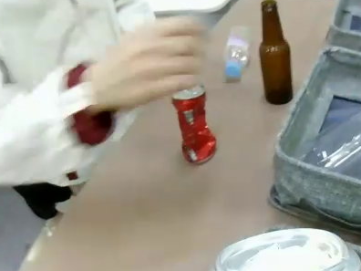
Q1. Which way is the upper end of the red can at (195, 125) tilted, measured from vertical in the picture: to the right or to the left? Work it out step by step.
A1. Ends: upper (187, 87); lower (203, 163)
Result: to the left

